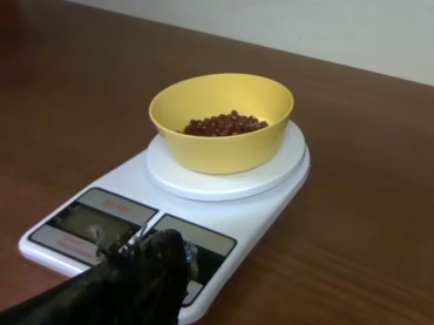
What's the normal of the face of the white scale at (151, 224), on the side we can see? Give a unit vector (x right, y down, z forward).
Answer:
x=-0.17, y=-0.74, z=-0.65
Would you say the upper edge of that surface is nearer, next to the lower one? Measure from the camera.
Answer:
Nope
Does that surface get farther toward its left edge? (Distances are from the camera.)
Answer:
Yep
